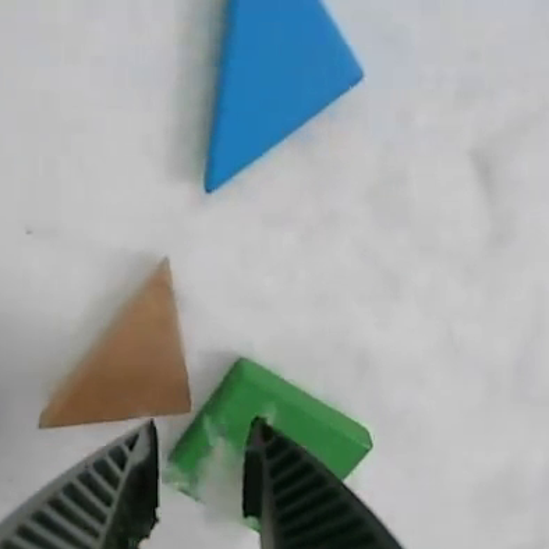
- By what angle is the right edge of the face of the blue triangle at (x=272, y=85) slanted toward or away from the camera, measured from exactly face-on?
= away by 7°
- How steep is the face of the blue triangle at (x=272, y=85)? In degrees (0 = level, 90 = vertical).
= 2°
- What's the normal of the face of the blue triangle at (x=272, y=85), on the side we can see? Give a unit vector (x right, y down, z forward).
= x=0.13, y=0.34, z=-0.93
